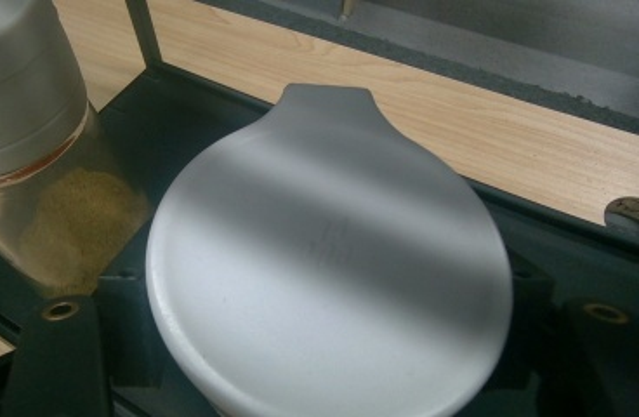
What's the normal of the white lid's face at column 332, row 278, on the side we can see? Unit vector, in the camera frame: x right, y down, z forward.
x=0.11, y=-0.49, z=-0.86
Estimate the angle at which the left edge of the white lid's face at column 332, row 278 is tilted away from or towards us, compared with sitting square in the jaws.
1 deg away
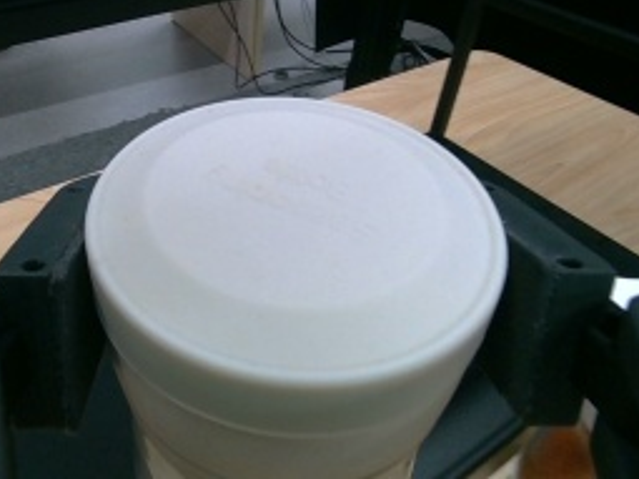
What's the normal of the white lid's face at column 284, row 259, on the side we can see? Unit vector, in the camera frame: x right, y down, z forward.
x=0.13, y=-0.67, z=-0.74
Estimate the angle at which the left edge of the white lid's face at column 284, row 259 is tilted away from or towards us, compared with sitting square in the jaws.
0 deg
